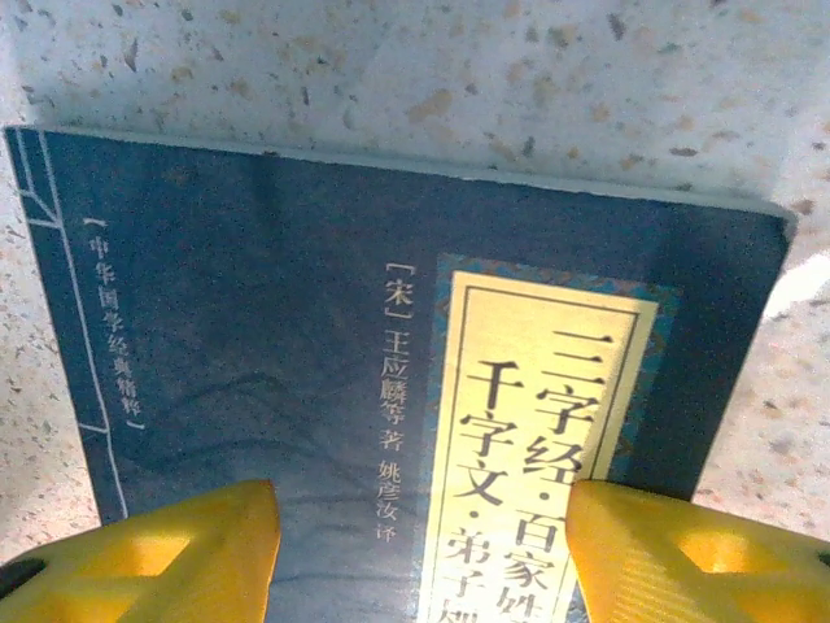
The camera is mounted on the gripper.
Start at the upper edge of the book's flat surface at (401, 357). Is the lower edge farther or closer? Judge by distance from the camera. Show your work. Normal (right, down, forward): [-0.24, 0.38, -0.89]
Result: Farther
